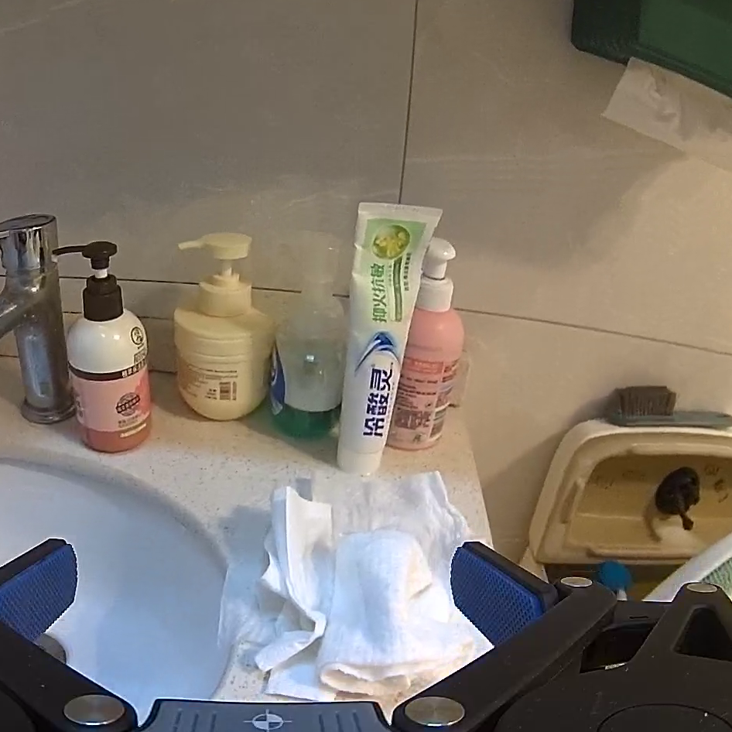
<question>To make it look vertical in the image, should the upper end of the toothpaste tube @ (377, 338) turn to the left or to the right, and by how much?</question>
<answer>Turn it 7 degrees to the left.</answer>
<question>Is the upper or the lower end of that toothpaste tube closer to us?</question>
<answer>The upper end.</answer>
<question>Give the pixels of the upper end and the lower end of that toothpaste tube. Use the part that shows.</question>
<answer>(392, 202) and (358, 474)</answer>
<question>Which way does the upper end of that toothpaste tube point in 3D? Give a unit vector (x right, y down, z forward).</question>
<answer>(0.12, -0.92, -0.38)</answer>
